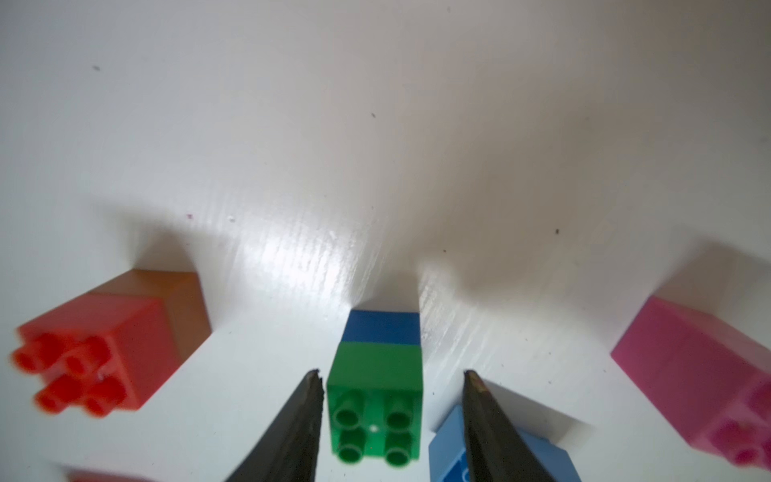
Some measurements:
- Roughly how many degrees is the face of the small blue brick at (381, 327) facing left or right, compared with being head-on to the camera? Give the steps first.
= Normal (right, down, forward): x=0.04, y=-0.94, z=-0.33
Result: 3° right
